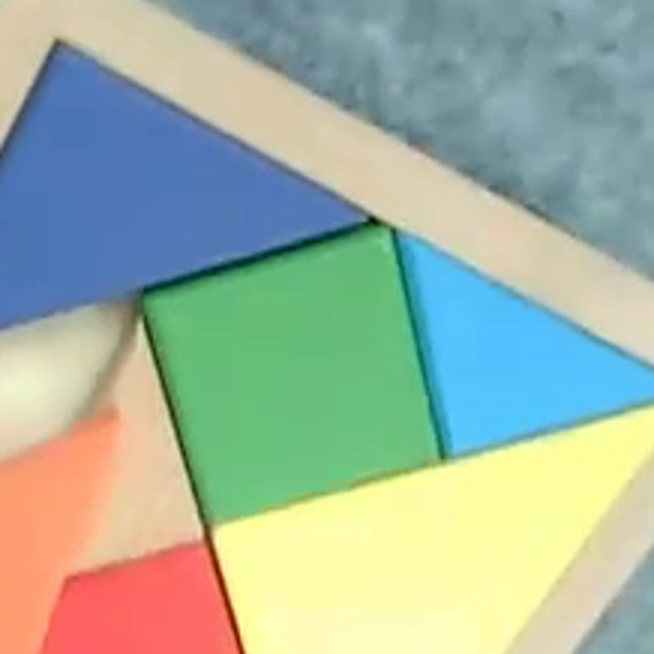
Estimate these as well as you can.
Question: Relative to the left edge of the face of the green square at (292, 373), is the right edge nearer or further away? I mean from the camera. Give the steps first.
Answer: Normal (right, down, forward): (0.18, 0.20, -0.96)
Result: Further away

